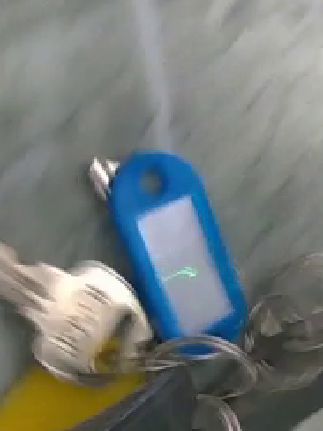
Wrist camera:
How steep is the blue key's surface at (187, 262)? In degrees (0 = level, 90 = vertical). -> 6°.
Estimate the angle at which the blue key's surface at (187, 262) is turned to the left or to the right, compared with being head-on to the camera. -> Right by 25°.
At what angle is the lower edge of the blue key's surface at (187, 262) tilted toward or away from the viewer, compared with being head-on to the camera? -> Away by 4°.
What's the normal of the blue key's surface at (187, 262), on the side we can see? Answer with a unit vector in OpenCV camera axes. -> [0.39, 0.00, -0.92]
